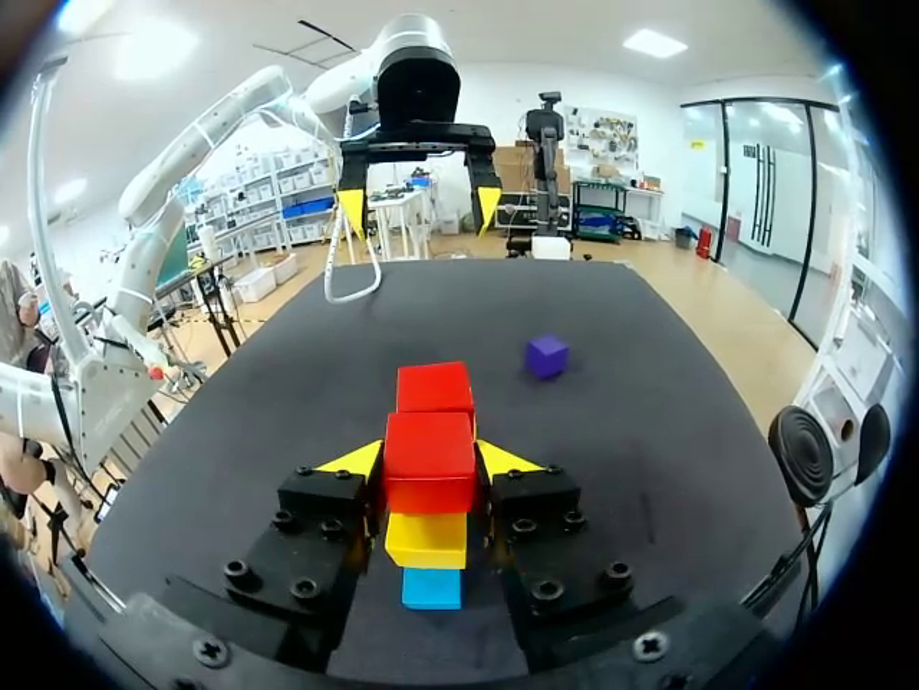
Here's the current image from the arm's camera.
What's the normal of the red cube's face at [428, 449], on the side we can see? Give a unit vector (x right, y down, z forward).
[-0.02, -0.83, -0.55]
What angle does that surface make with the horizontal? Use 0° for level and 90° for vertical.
2 deg
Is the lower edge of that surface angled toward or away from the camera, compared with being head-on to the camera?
toward
